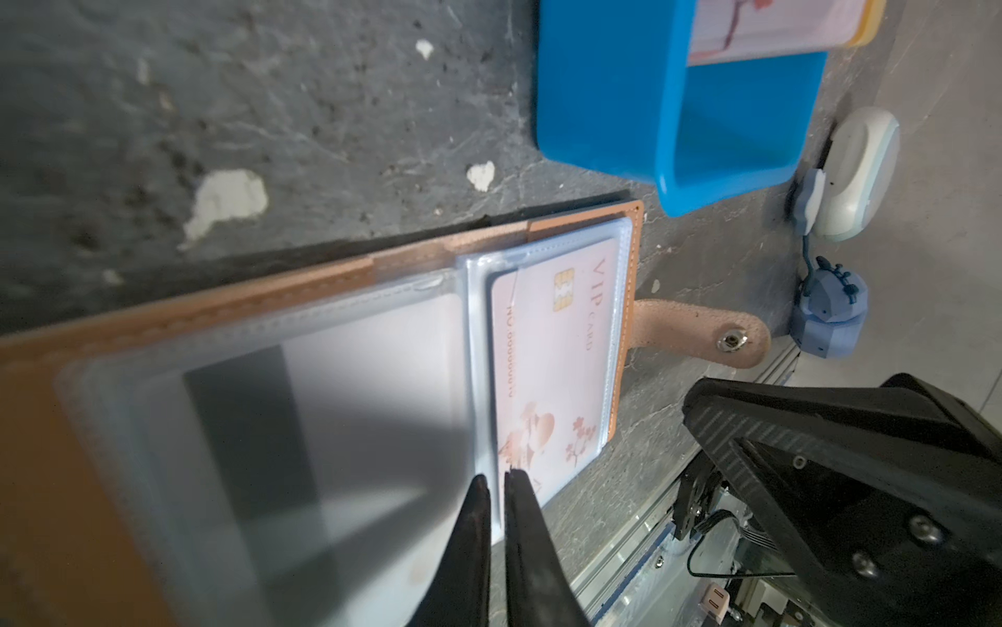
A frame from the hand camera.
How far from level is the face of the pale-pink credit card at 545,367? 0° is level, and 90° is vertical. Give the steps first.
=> Normal (right, down, forward): x=0.64, y=0.31, z=-0.70
Up: x=0.64, y=0.30, z=-0.71
Result: 1°
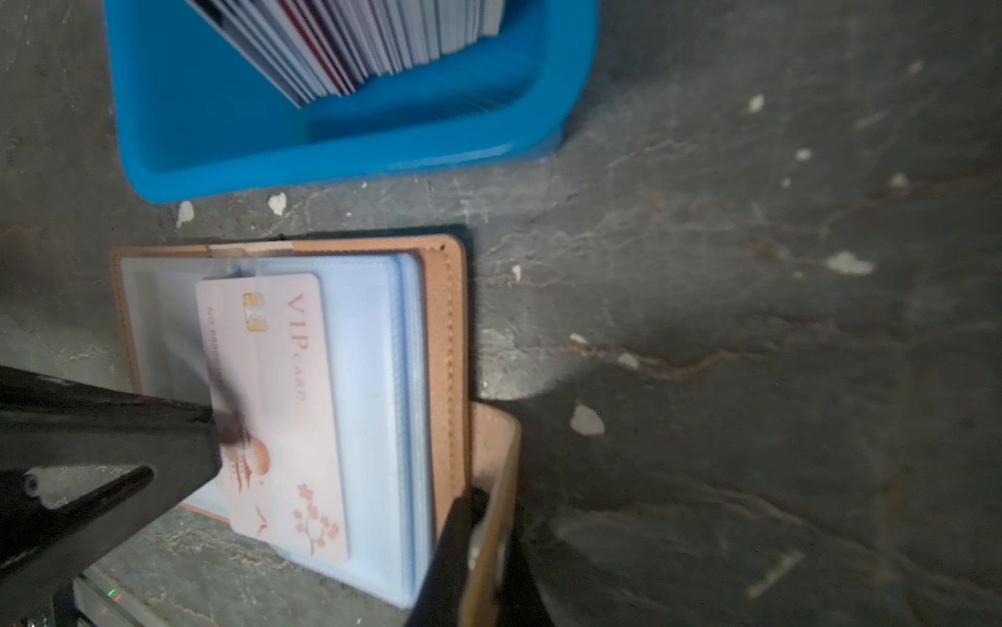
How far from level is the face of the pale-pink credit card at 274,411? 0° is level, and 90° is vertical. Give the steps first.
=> Normal (right, down, forward): x=-0.33, y=0.15, z=-0.93
Up: x=-0.34, y=0.12, z=-0.93
Result: 2°
